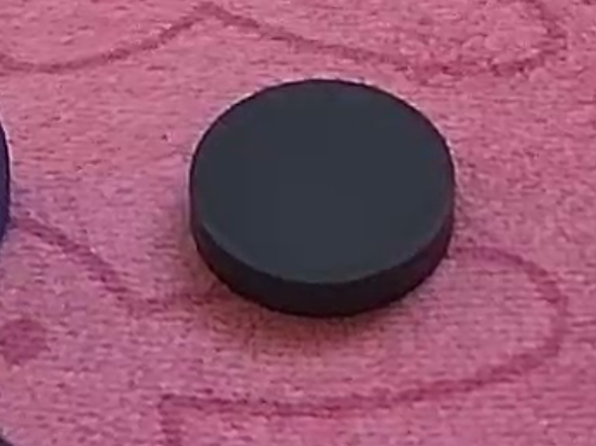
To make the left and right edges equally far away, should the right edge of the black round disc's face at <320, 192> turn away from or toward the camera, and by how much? turn it away from the camera by 1 deg
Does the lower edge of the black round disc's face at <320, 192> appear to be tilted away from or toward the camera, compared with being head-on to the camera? toward
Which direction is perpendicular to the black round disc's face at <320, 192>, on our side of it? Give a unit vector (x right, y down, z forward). [-0.02, -0.61, -0.79]
